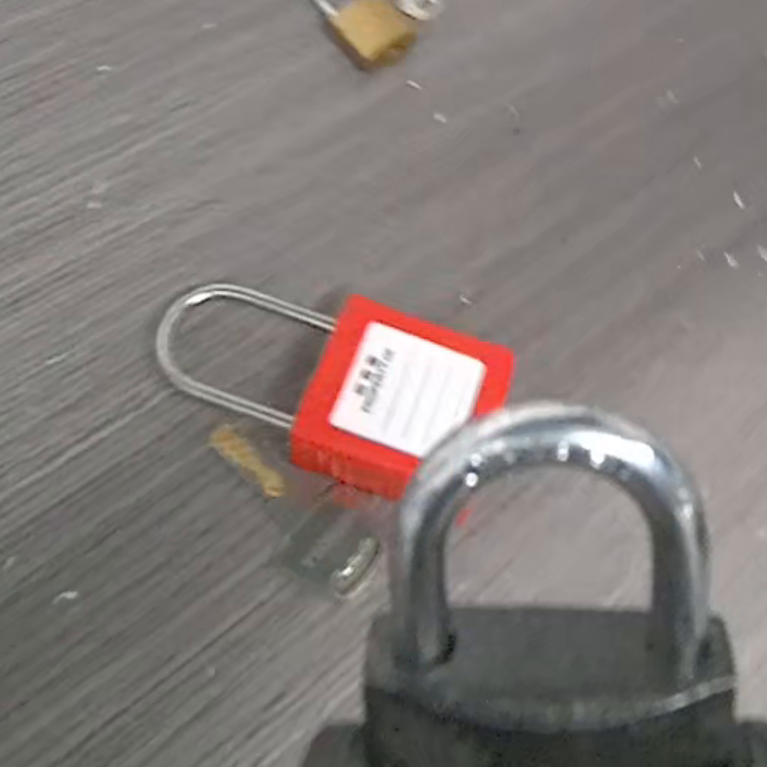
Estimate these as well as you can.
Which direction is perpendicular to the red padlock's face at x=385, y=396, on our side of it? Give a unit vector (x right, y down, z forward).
(0.05, -0.42, -0.91)
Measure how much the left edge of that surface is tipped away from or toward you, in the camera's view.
3 degrees toward me.
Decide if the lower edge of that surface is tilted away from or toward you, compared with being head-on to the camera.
Toward me.
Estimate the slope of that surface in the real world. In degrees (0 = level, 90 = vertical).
0 degrees.
